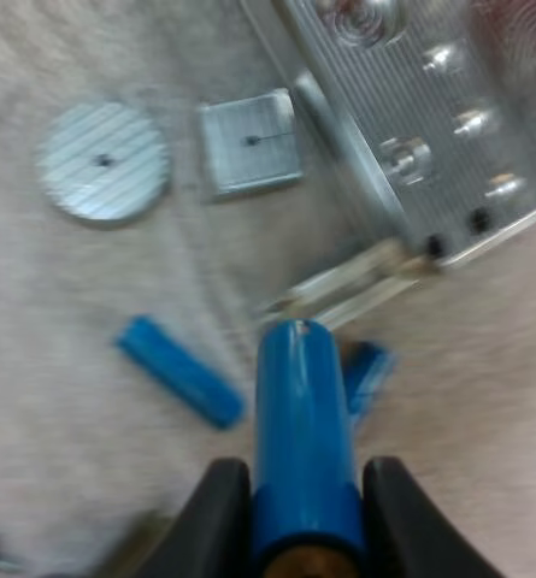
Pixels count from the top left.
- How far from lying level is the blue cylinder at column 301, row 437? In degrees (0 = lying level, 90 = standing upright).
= 60°
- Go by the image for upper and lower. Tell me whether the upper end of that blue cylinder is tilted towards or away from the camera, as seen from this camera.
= away
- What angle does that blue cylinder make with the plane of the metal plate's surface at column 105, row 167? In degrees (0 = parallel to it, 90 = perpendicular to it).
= 58°
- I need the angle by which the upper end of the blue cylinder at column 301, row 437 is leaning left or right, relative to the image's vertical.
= left by 5°
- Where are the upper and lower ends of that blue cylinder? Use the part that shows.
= column 291, row 321 and column 311, row 562
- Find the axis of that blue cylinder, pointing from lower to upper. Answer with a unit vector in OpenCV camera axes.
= [-0.01, -0.41, 0.91]
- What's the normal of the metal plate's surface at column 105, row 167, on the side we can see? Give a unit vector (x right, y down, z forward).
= [0.17, -0.11, -0.98]
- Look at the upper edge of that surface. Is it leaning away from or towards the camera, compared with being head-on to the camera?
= away
